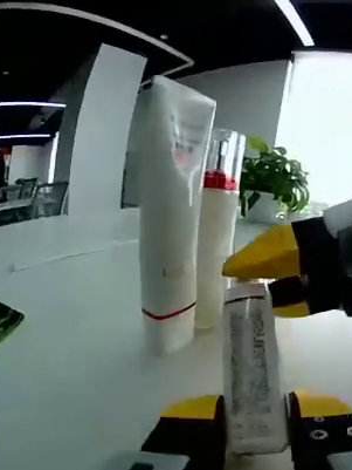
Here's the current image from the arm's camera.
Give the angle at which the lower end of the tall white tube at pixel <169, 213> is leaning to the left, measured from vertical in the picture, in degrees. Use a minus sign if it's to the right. 2
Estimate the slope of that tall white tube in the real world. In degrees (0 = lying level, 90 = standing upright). 87 degrees.
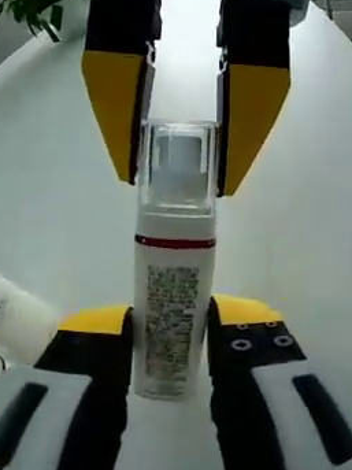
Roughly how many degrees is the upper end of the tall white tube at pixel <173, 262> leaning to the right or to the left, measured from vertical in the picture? 3 degrees right.
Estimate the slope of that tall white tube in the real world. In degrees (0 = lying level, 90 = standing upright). 38 degrees.
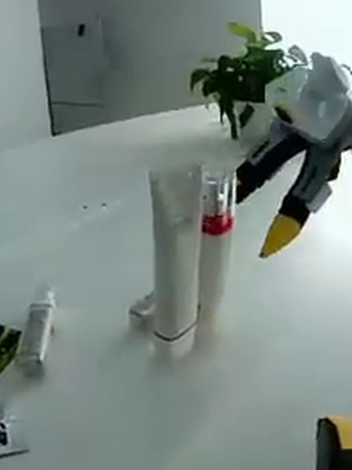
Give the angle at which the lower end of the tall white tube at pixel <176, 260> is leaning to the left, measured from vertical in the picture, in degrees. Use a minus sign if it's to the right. 1
